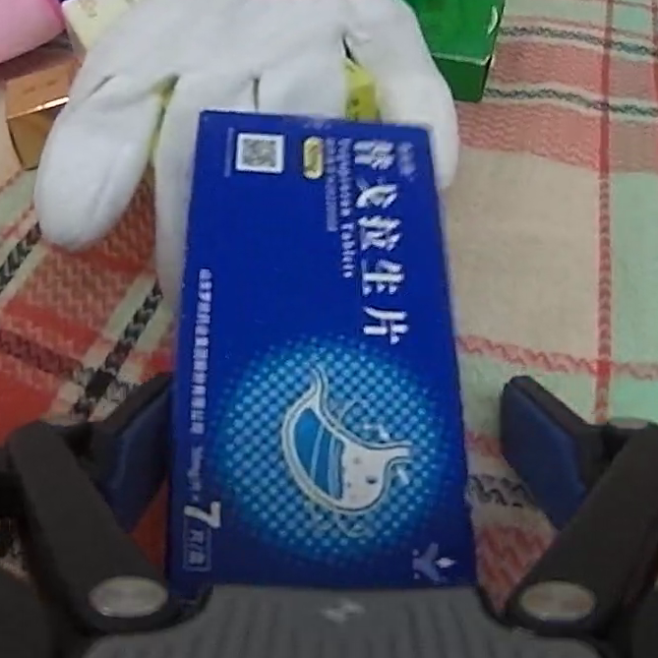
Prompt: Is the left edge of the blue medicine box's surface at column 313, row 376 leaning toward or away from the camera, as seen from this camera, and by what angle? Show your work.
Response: Normal (right, down, forward): x=0.03, y=-0.42, z=-0.91
Result: 1° toward.

